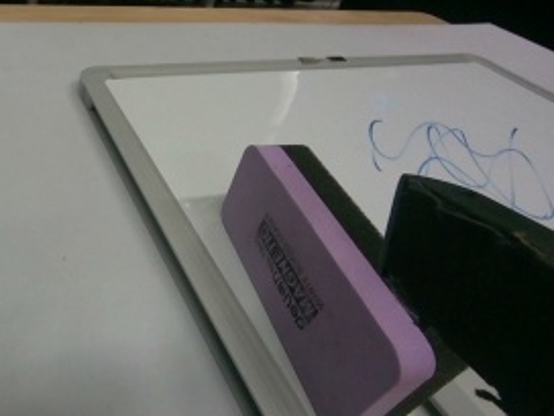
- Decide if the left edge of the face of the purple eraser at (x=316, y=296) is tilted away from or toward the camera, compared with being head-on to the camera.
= away
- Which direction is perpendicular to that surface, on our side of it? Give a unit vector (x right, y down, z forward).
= x=-0.83, y=0.05, z=-0.55
